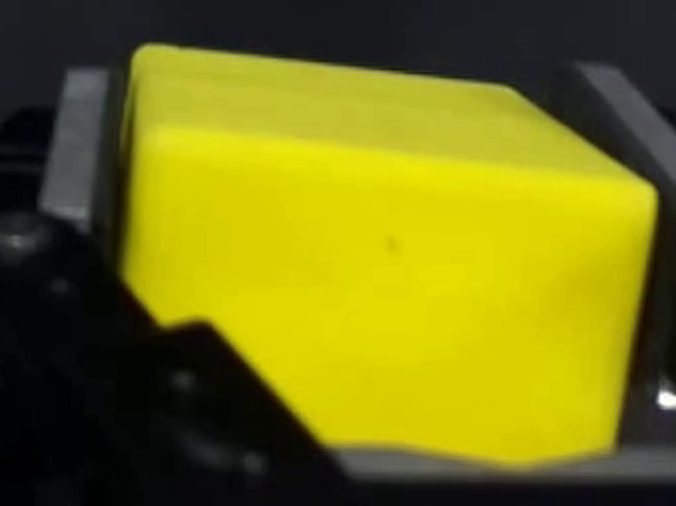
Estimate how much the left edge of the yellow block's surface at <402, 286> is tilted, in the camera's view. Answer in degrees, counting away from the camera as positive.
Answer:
-7
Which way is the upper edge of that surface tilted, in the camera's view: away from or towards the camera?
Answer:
Towards
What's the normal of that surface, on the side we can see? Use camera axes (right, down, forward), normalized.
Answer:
(0.08, 0.39, -0.92)
